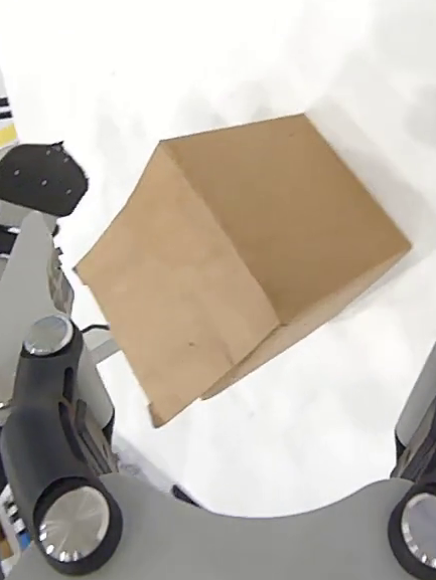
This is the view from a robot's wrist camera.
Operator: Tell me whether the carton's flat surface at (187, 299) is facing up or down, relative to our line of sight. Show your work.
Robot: Normal (right, down, forward): (-0.70, 0.23, -0.67)
Result: down
